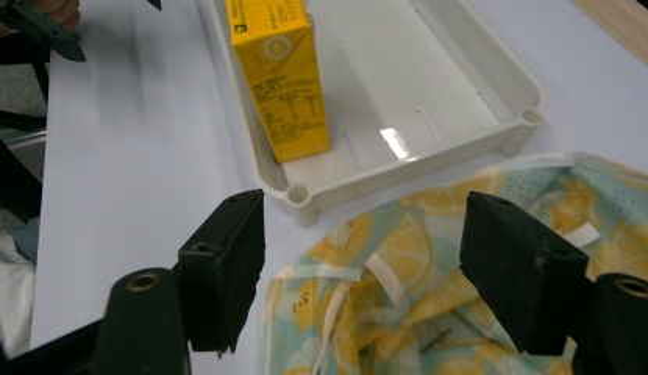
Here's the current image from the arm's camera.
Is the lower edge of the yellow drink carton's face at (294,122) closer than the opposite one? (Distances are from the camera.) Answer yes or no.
no
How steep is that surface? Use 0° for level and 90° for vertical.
88 degrees
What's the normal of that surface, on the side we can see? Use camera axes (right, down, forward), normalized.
(0.25, 0.83, -0.51)
